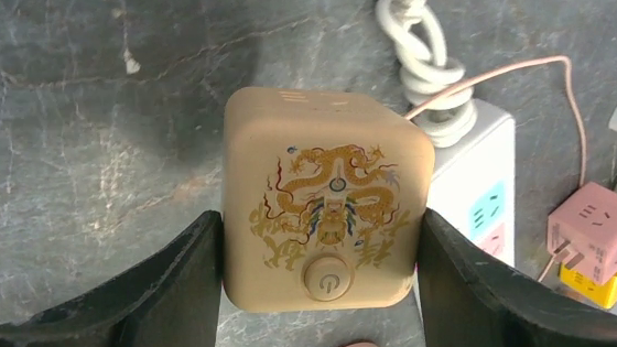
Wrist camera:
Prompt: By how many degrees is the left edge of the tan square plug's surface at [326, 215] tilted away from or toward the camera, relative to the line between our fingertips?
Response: toward by 10°

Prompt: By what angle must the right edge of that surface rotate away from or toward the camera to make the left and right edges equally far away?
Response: turn it toward the camera by 11°

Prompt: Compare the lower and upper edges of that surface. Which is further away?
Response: lower

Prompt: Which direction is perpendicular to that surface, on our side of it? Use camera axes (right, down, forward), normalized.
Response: x=0.14, y=0.28, z=-0.95

